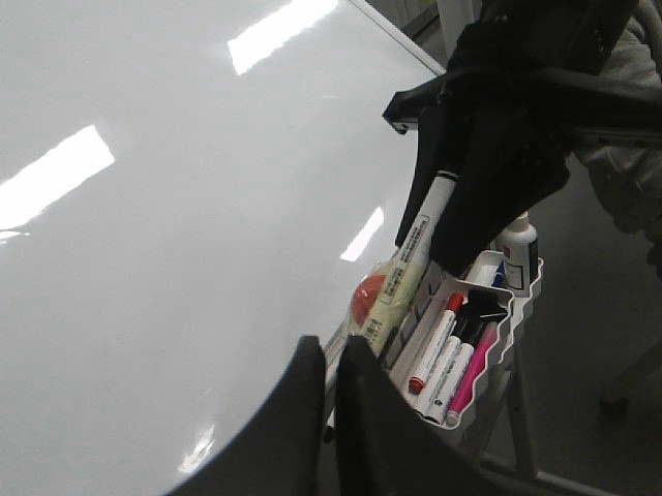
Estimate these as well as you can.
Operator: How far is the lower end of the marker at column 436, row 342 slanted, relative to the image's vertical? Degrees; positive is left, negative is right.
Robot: 25
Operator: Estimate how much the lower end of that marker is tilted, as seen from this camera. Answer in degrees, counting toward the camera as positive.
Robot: 41
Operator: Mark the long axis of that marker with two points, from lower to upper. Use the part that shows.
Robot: column 413, row 393 and column 459, row 293
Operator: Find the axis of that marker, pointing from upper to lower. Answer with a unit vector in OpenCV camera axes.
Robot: [-0.47, 0.57, -0.68]
